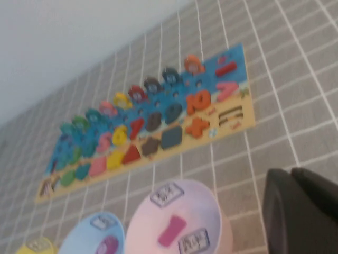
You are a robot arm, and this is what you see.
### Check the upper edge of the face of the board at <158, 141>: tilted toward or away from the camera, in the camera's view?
away from the camera

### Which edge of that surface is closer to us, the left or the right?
the right edge

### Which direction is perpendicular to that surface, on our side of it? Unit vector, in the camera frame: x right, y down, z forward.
(-0.59, -0.55, -0.59)

